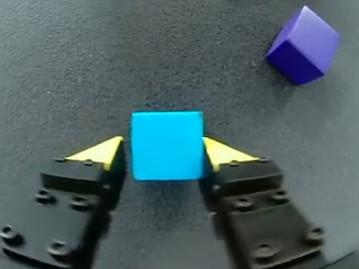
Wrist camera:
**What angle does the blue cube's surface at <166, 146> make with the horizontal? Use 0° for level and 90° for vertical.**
2 deg

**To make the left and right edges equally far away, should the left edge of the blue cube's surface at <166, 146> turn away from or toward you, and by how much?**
turn it away from me by 1 deg

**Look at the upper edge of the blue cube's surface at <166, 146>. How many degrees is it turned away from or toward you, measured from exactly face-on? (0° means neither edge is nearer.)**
toward by 3 deg

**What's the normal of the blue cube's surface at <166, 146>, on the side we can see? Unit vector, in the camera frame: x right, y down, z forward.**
(0.07, -0.01, -1.00)

